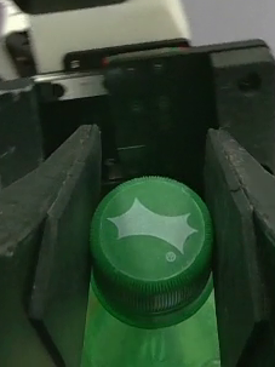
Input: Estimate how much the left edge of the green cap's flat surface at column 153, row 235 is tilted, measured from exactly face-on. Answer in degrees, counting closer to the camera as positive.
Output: 0
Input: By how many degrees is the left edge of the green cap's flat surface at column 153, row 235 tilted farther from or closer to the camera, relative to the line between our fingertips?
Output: 1 deg closer
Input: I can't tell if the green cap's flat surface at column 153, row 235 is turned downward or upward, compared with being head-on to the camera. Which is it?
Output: up
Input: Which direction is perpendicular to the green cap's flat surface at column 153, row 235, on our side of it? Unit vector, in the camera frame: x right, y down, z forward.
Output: [-0.02, -0.47, -0.88]
